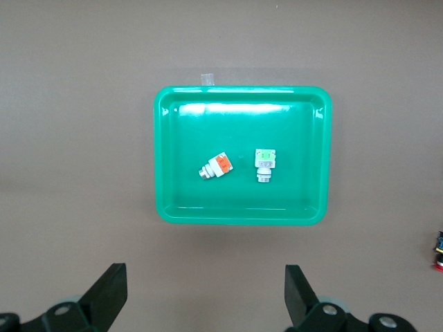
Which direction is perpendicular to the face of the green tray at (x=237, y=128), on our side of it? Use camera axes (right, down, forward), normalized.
[-0.04, 0.11, -0.99]
